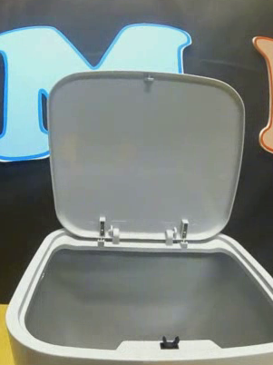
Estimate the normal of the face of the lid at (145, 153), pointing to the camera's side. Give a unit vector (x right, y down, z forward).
x=0.09, y=0.26, z=-0.96

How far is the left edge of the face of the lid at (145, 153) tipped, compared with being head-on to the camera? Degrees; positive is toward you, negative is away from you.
7

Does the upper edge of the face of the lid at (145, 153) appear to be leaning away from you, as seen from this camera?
No.

